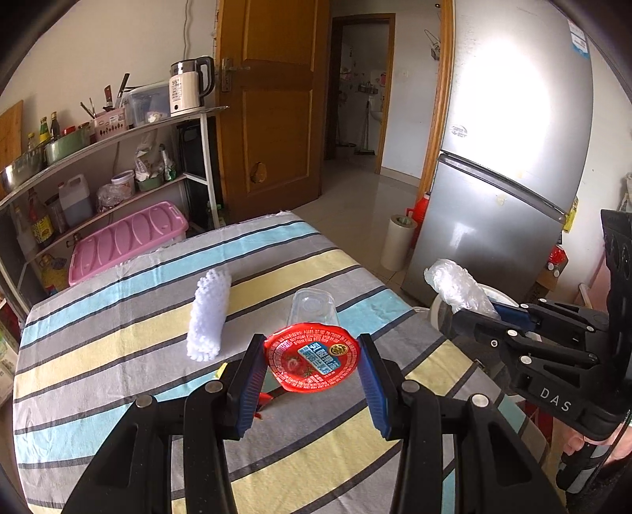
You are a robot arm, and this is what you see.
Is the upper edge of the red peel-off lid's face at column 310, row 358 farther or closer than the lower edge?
Closer

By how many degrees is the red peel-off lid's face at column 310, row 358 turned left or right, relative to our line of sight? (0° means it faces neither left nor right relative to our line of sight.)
0 deg

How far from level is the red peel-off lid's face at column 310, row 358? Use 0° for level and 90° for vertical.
71 deg

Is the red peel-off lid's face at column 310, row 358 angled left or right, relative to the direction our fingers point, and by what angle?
0 deg

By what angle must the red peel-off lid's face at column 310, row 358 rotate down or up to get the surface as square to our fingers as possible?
Turn it 7 deg up

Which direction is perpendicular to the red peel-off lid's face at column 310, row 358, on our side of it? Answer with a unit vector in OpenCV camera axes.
[0.03, 0.30, -0.95]

